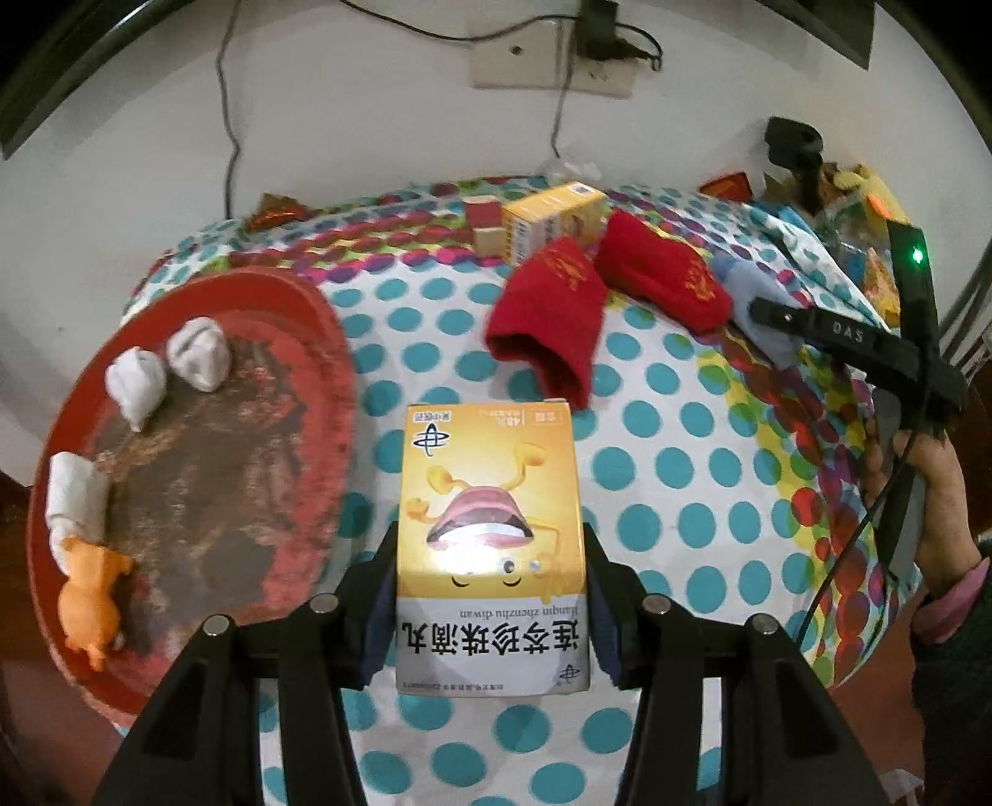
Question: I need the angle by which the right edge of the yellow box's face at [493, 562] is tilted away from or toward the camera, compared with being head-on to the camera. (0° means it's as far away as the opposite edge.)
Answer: 1° toward

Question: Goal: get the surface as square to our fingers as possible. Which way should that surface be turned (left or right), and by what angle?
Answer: Turn it 3° right

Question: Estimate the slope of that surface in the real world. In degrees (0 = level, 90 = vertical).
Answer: 5°

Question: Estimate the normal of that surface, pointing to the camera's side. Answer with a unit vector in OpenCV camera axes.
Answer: x=0.00, y=-0.48, z=-0.88

